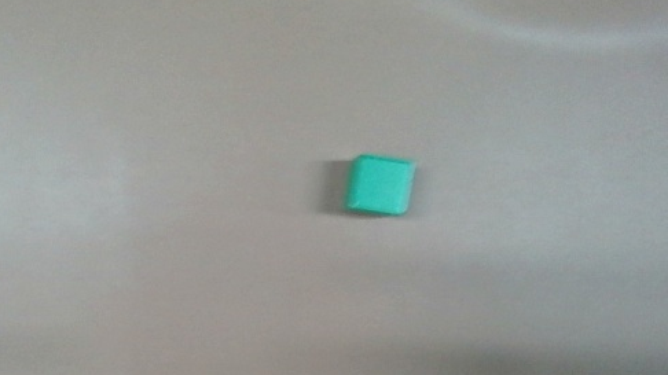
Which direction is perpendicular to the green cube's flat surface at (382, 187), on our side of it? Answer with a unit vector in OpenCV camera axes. x=0.16, y=-0.05, z=-0.99
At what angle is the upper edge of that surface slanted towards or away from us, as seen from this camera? 3 deg away
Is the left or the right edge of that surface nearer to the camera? Left
